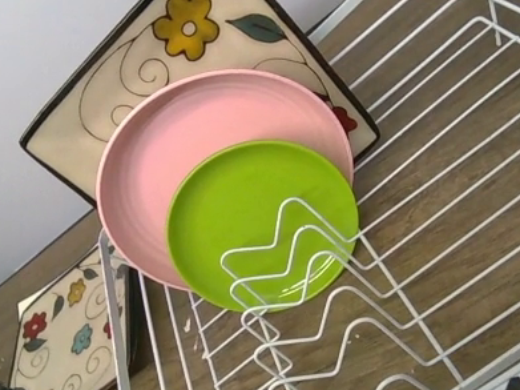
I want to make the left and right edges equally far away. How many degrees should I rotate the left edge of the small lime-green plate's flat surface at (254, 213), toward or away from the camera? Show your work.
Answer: Normal (right, down, forward): [0.05, 0.30, -0.95]
Result: turn it 2 deg away from the camera
